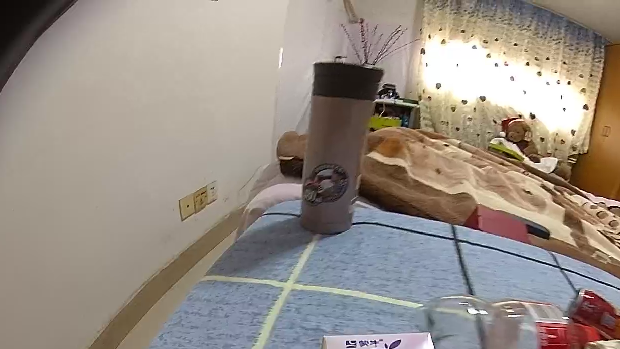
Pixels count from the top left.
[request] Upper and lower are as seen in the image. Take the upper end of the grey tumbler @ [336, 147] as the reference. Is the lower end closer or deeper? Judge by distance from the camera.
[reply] deeper
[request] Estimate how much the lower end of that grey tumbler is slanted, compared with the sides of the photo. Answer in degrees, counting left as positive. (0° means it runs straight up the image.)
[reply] 9
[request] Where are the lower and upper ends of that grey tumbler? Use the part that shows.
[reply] [325, 234] and [352, 63]
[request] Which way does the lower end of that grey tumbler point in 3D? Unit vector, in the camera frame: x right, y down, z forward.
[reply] (-0.07, 0.96, 0.25)
